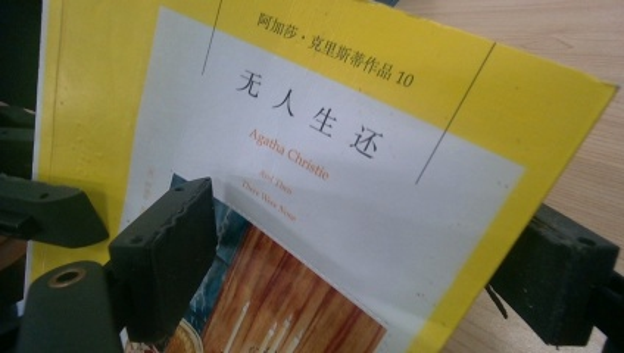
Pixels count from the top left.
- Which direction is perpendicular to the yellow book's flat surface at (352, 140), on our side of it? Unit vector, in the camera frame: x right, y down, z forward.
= [-0.40, 0.13, -0.91]
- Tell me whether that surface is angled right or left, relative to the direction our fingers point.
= Left.
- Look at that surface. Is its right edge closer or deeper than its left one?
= Closer.
